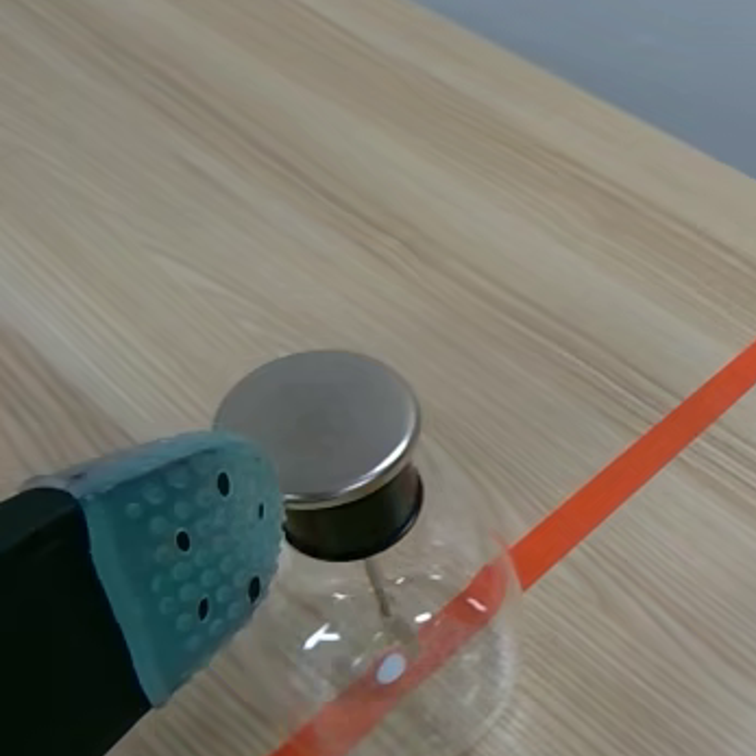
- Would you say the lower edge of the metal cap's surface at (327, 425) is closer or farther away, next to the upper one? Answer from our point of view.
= closer
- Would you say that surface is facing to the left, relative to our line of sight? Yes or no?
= yes
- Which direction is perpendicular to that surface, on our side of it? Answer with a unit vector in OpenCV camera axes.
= [-0.15, -0.67, -0.73]
